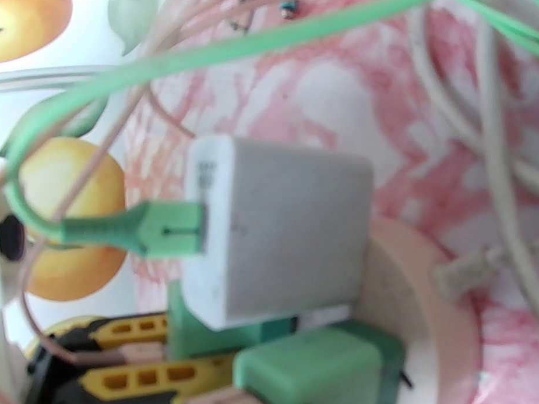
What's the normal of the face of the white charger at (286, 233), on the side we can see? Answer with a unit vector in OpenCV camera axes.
[0.47, 0.14, -0.87]
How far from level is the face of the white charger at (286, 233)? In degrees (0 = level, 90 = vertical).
86°
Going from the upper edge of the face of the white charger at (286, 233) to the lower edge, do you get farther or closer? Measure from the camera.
farther
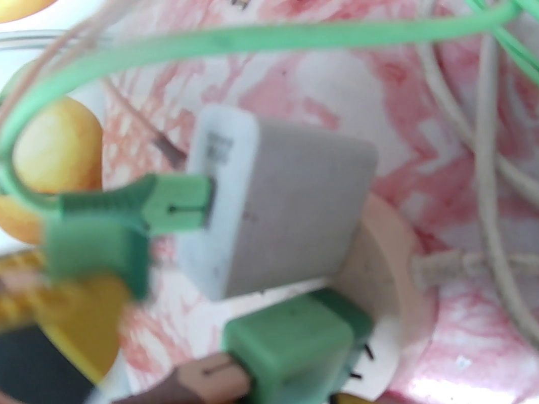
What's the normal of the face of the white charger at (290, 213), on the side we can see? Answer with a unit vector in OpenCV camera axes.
[0.58, 0.39, -0.72]
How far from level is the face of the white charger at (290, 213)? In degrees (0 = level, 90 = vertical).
88°
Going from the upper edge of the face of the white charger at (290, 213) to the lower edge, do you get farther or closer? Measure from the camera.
farther
